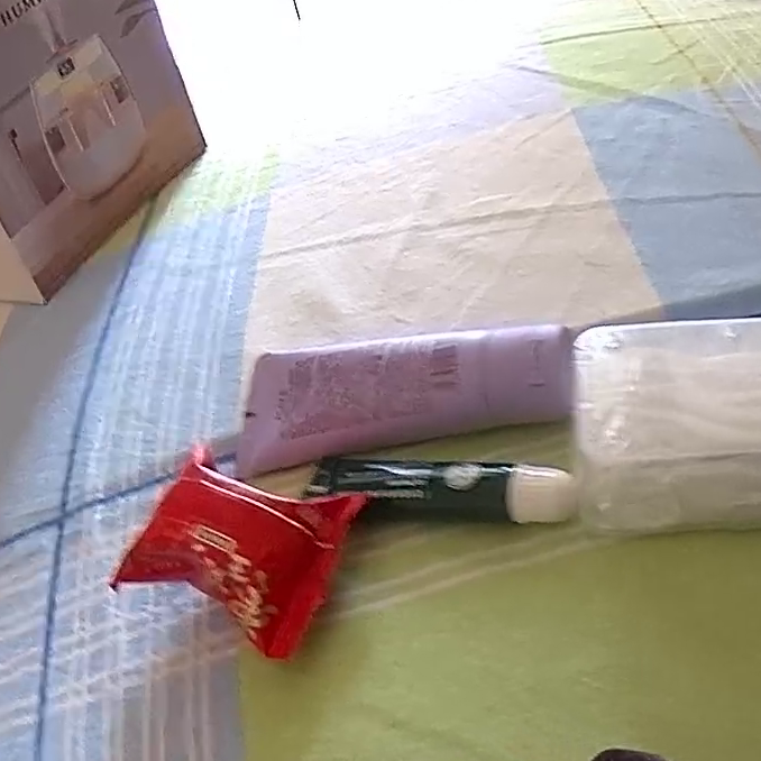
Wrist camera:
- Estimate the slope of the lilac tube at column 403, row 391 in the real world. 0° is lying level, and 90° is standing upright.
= 8°.
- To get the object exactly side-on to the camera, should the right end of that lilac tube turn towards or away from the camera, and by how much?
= Turn it away from the camera by 27°.
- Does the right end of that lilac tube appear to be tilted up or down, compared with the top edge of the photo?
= Up.
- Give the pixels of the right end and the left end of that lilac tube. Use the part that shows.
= column 580, row 367 and column 227, row 425
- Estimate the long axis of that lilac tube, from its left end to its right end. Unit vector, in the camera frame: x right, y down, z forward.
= (0.88, -0.14, -0.46)
